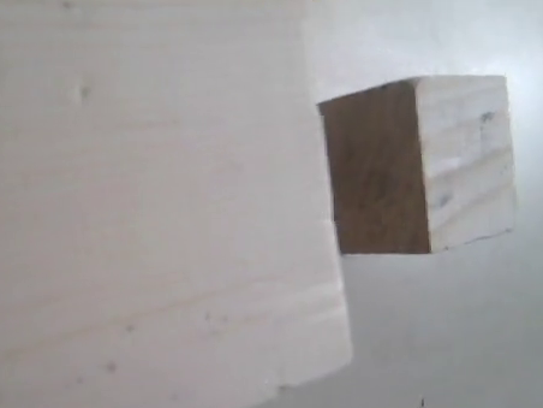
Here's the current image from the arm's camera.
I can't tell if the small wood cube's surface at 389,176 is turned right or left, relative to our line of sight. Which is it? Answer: left
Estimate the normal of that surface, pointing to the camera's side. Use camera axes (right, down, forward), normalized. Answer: [-0.70, 0.03, -0.71]
